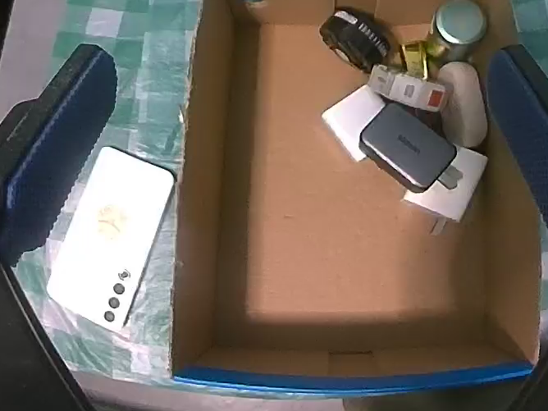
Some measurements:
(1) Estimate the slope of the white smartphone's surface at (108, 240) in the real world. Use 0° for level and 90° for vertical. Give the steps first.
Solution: Normal (right, down, forward): x=-0.09, y=-0.05, z=-0.99
Up: x=-0.10, y=-0.05, z=-0.99
Result: 0°.
